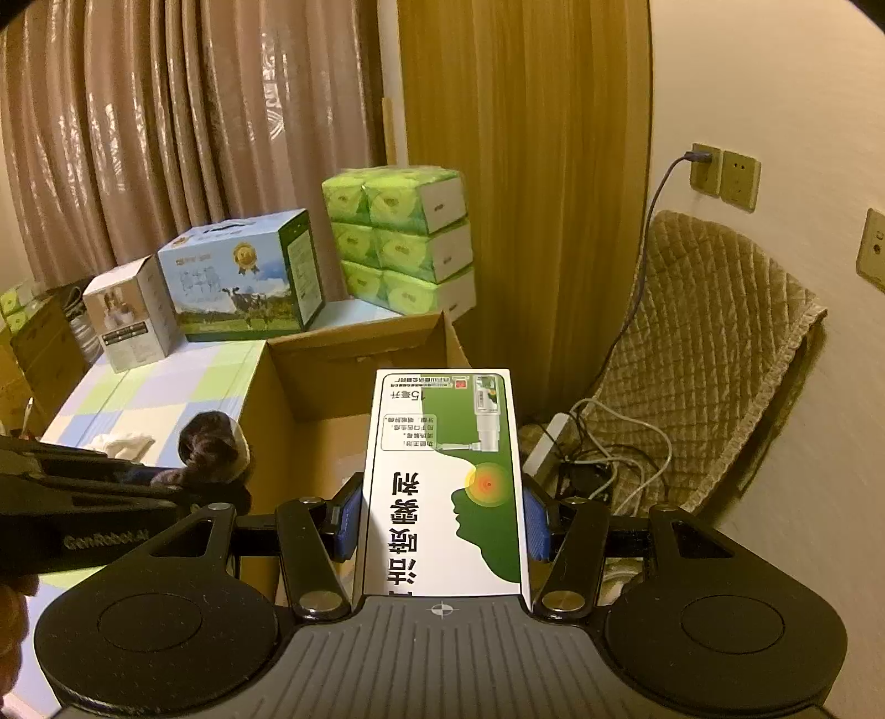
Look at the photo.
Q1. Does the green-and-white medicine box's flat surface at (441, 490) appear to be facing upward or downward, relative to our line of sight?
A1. up

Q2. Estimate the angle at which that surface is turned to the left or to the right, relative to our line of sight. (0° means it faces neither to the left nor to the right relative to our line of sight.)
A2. 0°

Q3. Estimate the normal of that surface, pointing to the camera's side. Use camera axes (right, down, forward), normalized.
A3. (0.00, -0.68, -0.74)

